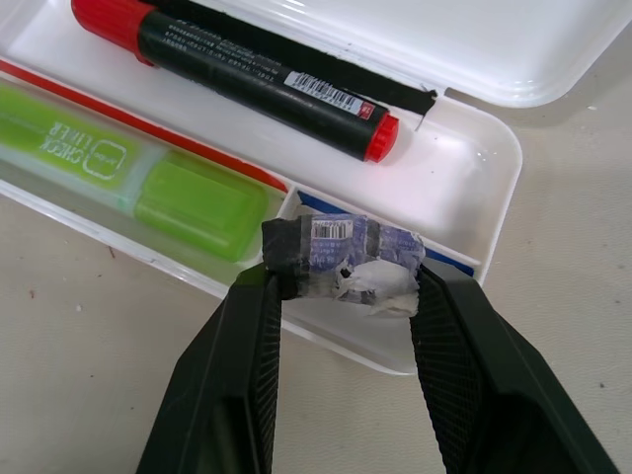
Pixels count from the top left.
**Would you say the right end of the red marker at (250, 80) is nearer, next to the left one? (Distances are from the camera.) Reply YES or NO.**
YES

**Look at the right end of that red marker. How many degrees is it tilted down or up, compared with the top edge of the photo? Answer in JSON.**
{"direction": "down", "degrees": 24}

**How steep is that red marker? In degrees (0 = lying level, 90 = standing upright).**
2°

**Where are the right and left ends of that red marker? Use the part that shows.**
(393, 144) and (72, 0)

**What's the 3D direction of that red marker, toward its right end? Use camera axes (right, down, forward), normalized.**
x=0.89, y=0.44, z=-0.11

